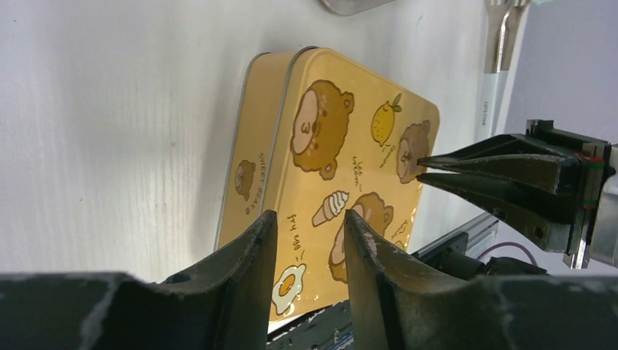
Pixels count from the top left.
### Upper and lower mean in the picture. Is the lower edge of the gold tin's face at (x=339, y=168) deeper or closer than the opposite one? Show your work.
Normal (right, down, forward): [0.68, 0.23, -0.70]
Result: Deeper

